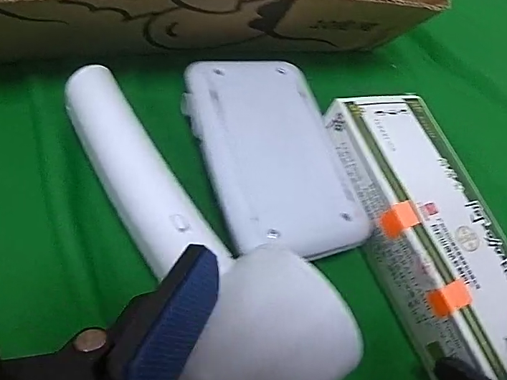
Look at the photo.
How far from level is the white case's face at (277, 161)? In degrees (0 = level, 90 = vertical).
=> 4°
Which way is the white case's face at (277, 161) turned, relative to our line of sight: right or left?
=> Right
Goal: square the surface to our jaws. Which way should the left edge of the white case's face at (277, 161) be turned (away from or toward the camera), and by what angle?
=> Turn it 27° away from the camera
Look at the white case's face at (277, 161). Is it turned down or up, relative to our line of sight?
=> Up
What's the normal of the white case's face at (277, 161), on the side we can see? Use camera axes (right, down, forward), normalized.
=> (0.26, -0.41, -0.87)
